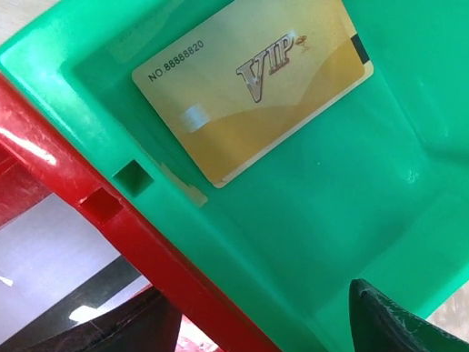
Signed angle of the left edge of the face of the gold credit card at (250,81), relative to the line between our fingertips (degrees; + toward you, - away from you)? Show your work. Normal (right, down, forward): (0.21, 0.17, -0.96)
Line between the fingertips: (0.99, 0.00, -0.12)
Result: 19
